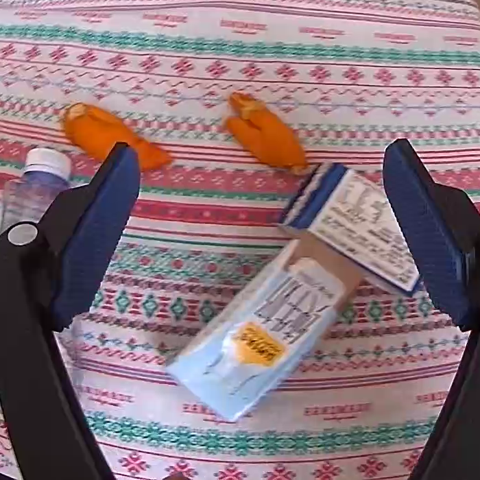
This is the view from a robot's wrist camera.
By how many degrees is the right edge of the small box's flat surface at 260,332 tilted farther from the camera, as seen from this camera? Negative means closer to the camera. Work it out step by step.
Normal (right, down, forward): x=0.07, y=-0.18, z=-0.98
Result: 6

